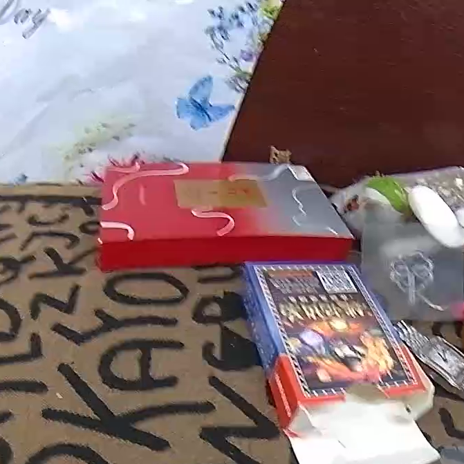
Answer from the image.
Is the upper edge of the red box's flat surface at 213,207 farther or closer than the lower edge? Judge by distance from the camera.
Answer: Farther.
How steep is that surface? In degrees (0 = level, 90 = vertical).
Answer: 2°.
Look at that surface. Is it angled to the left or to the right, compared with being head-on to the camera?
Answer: Right.
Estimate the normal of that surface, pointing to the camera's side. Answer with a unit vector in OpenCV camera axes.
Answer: x=0.13, y=-0.86, z=-0.50
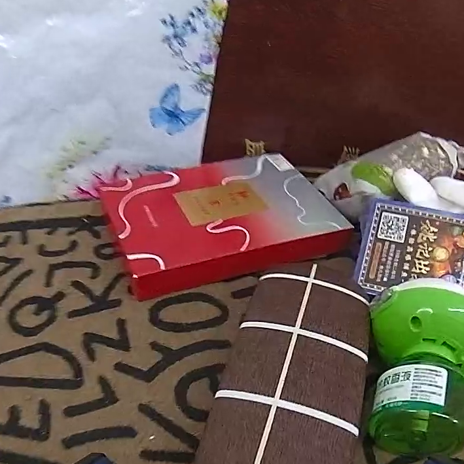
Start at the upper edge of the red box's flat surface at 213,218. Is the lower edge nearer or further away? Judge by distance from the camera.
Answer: Nearer.
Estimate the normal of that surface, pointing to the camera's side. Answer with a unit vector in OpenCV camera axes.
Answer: x=0.05, y=-0.80, z=-0.60
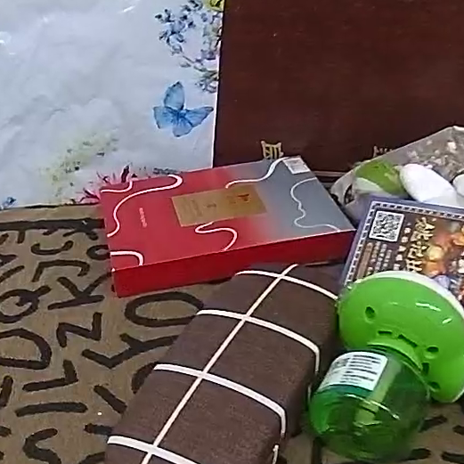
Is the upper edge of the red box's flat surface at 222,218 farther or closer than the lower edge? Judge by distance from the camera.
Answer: Farther.
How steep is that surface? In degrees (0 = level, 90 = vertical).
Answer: 3°.
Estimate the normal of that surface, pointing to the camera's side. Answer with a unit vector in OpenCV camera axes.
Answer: x=-0.05, y=-0.84, z=-0.54
